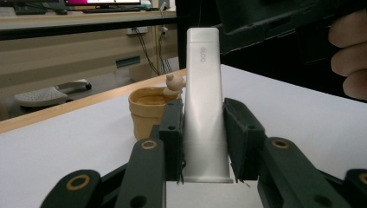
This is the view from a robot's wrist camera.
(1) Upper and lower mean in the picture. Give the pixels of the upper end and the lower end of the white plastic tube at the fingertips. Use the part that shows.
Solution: (202, 28) and (206, 182)
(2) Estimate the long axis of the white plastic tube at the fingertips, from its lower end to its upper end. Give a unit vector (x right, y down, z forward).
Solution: [0.02, -0.92, 0.39]
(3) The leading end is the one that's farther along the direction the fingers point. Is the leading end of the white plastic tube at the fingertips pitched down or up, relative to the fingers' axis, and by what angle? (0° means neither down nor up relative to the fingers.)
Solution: Up by 49°
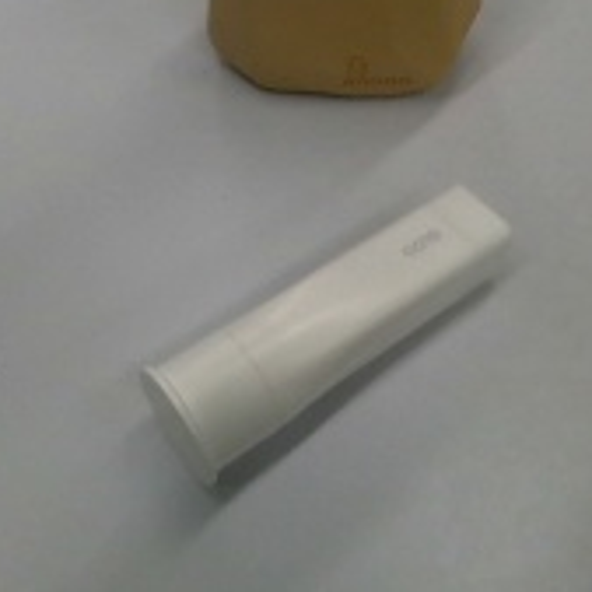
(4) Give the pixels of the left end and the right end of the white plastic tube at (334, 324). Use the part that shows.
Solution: (168, 429) and (502, 216)
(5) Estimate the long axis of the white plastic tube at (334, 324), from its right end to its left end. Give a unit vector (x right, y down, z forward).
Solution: [-0.78, 0.47, -0.41]
